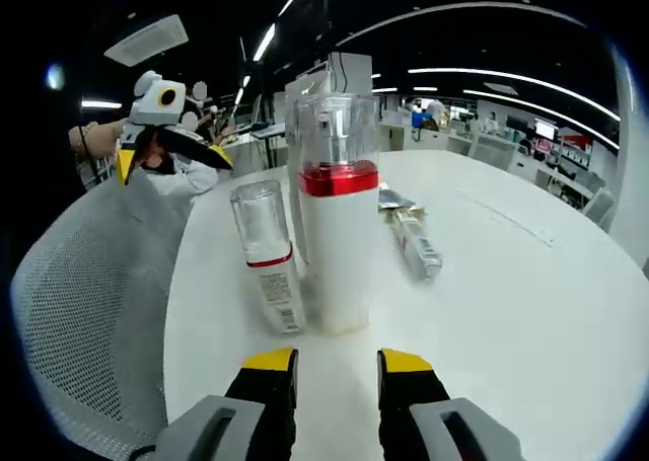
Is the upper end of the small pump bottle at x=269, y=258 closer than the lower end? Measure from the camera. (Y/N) Y
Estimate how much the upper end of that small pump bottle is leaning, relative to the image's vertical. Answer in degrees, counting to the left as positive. 14
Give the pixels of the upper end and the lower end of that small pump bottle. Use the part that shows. x=254, y=181 and x=291, y=334
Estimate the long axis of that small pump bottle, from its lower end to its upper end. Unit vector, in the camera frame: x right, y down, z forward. x=-0.06, y=-0.89, z=-0.45
